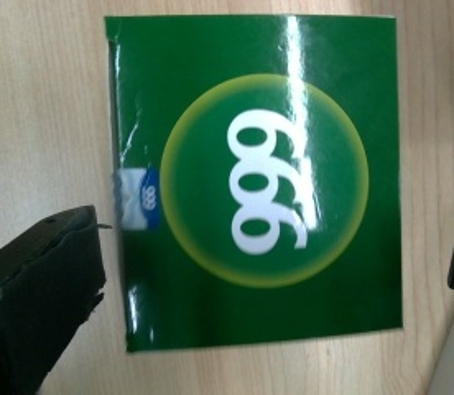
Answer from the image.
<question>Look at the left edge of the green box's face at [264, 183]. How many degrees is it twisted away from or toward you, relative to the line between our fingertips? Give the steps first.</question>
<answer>Normal (right, down, forward): (0.04, 0.04, -1.00)
Line between the fingertips: (1.00, 0.01, -0.05)
Result: 5° toward me</answer>
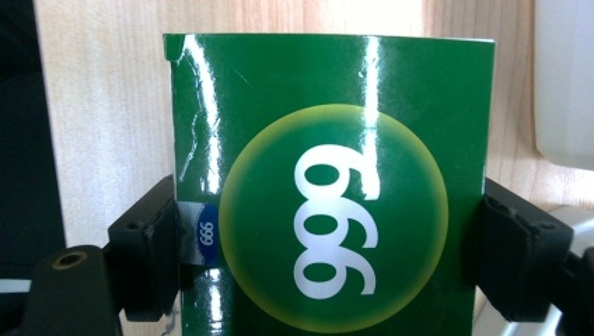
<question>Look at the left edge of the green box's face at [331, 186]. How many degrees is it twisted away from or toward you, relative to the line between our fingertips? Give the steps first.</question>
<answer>Normal (right, down, forward): (0.04, 0.13, -0.99)
Line between the fingertips: (1.00, 0.01, 0.01)
Result: 2° toward me</answer>
